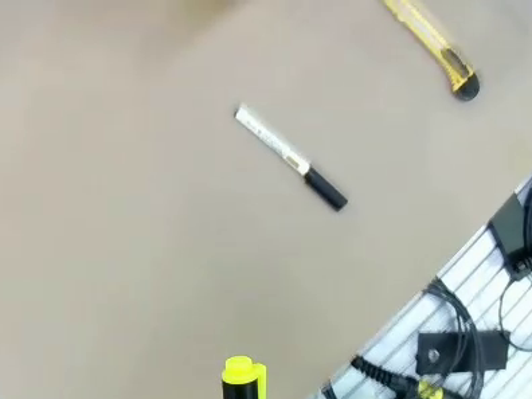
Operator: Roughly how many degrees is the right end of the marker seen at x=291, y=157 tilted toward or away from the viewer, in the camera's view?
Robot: 1° away
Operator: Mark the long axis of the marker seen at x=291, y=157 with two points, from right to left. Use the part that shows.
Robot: x=343, y=206 and x=237, y=109
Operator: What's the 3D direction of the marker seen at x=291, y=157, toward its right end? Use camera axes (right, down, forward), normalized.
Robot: x=0.74, y=0.68, z=0.03
